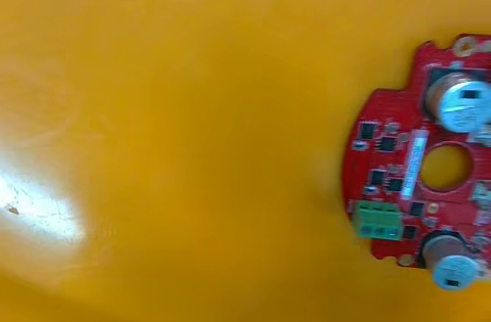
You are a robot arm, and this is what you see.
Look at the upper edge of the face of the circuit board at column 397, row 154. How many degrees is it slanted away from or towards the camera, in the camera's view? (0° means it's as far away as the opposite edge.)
22 degrees towards the camera
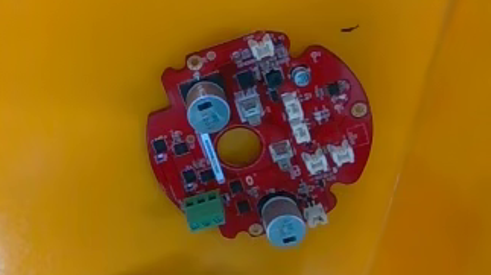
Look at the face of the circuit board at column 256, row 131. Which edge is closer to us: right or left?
the left edge
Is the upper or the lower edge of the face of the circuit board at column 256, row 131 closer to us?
the upper edge
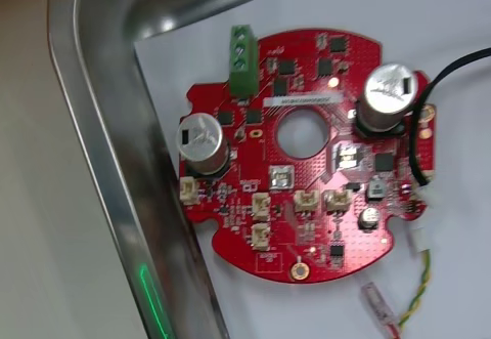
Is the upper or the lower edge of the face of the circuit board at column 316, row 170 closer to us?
the lower edge
